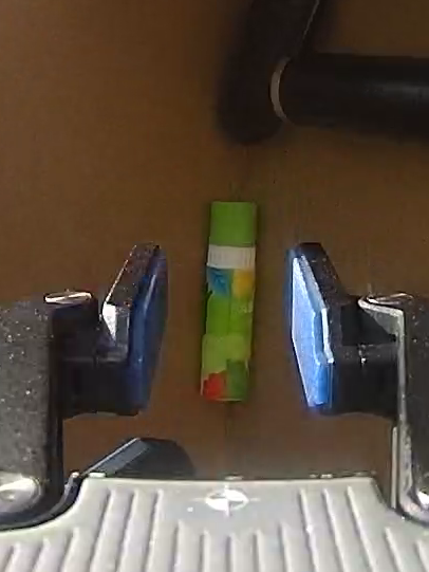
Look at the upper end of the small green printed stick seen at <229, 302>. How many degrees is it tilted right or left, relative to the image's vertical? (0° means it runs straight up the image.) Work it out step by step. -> Ends: upper <233, 200>; lower <226, 402>
Result: 2° right
